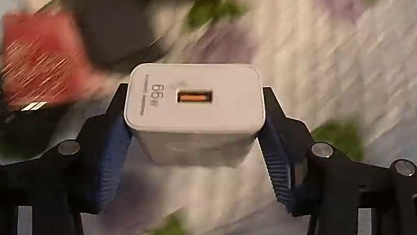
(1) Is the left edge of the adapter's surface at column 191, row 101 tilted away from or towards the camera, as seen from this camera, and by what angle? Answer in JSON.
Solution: {"direction": "away", "degrees": 3}
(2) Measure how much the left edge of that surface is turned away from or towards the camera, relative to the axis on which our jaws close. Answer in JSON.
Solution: {"direction": "away", "degrees": 2}
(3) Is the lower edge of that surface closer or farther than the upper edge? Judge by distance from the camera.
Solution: Closer.
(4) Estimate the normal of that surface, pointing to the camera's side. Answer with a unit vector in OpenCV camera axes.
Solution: [0.00, -0.39, -0.92]
